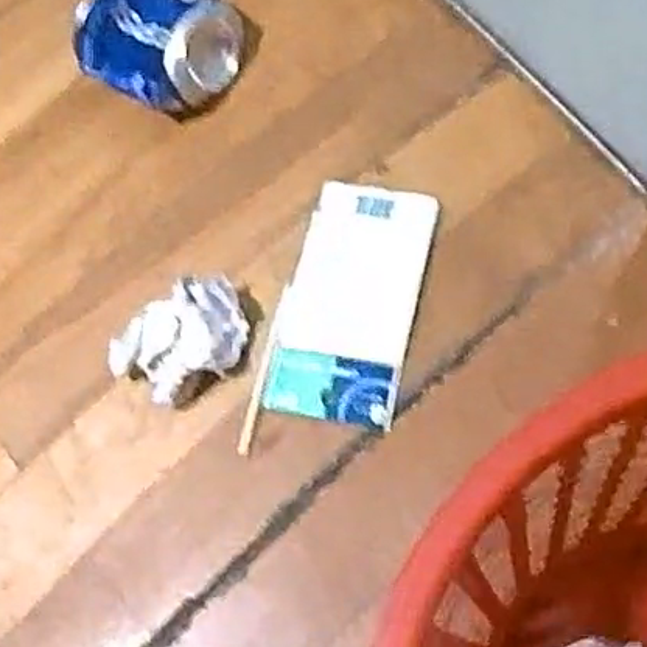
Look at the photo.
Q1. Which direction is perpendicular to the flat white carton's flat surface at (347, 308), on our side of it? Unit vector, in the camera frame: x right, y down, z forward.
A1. [-0.11, -0.32, -0.94]

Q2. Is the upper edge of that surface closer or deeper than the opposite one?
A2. deeper

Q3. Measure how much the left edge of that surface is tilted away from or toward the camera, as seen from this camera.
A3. 5° away from the camera

